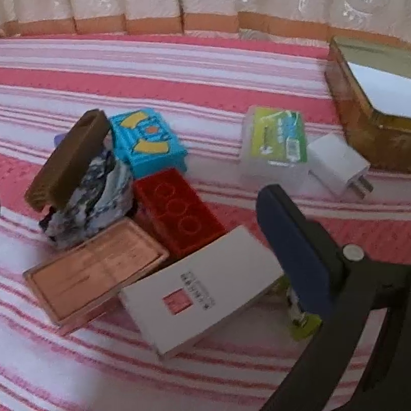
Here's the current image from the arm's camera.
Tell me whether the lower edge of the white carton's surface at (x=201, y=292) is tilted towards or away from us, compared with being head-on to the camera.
Towards.
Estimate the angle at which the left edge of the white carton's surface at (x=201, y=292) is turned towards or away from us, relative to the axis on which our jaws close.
5° away.
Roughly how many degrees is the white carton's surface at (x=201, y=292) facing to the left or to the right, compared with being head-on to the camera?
6° right.
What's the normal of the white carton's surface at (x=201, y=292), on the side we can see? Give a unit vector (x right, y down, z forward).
(0.08, -0.65, -0.76)
